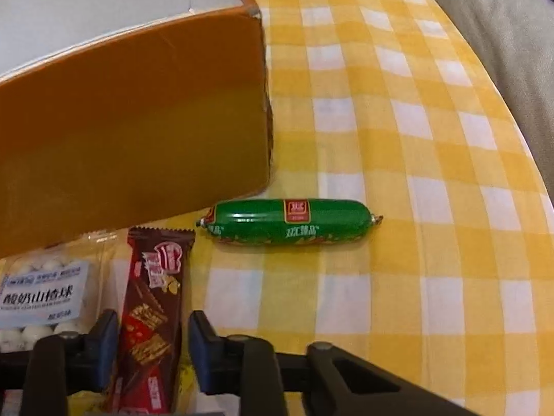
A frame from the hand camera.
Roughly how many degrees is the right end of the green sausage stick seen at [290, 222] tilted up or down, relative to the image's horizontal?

0°

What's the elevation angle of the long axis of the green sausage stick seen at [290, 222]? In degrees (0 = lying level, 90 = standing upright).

1°

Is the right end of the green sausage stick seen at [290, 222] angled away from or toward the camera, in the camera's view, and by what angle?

5° away from the camera

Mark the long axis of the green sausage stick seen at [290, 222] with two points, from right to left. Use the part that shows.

[382, 221] and [196, 222]

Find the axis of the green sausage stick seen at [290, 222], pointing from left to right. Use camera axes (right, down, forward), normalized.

x=1.00, y=-0.01, z=0.04

